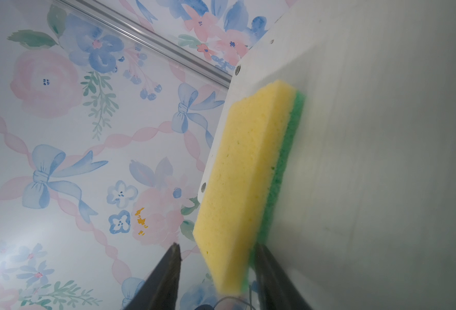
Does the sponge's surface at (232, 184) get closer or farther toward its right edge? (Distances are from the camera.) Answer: closer
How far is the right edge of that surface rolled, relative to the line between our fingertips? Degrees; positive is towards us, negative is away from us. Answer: 61
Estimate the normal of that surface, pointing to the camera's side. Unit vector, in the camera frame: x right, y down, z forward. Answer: [-0.84, -0.30, -0.45]
